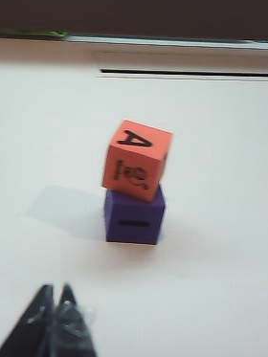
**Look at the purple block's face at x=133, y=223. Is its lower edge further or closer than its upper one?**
further

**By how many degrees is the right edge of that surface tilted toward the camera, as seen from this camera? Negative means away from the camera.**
-7

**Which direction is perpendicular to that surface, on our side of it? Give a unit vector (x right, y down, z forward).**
x=0.09, y=0.62, z=-0.78

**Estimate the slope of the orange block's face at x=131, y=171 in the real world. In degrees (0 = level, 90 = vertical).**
89 degrees

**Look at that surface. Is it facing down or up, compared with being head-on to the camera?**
down

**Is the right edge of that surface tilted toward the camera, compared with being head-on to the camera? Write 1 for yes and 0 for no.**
1

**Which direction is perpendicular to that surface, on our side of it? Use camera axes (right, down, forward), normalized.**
x=-0.30, y=0.55, z=-0.78

